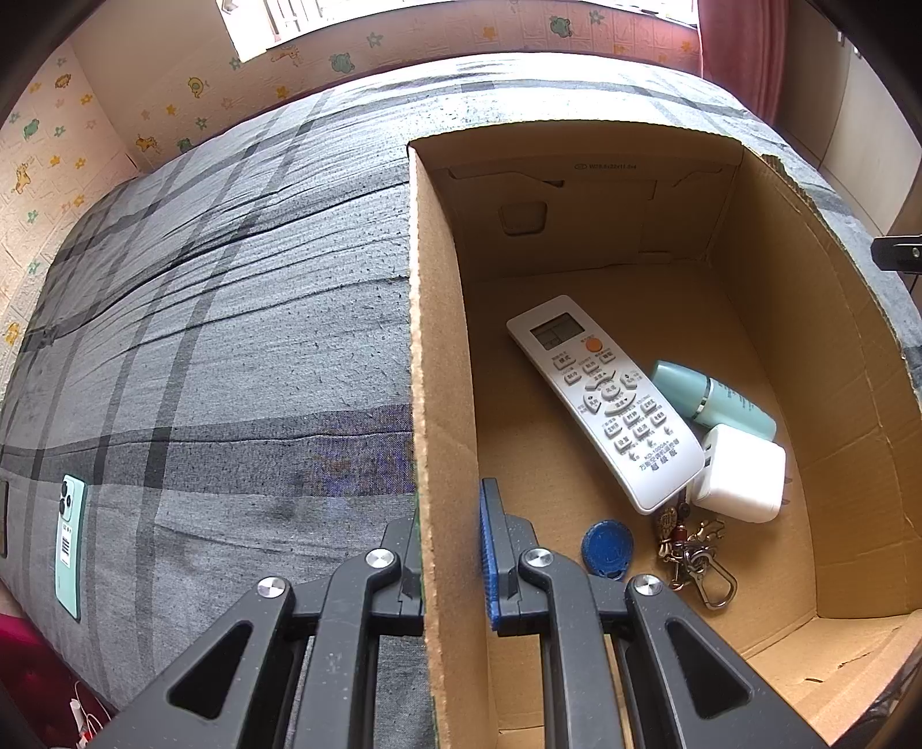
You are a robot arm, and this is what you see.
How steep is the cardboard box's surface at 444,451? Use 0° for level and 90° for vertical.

76 deg.

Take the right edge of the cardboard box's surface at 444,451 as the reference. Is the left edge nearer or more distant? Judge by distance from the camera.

Nearer.

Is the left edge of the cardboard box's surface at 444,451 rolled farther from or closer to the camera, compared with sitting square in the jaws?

Closer.

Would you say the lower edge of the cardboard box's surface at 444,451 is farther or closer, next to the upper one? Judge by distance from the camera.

Closer.

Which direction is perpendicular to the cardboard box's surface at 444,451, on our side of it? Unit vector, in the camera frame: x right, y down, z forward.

[0.92, -0.25, -0.29]

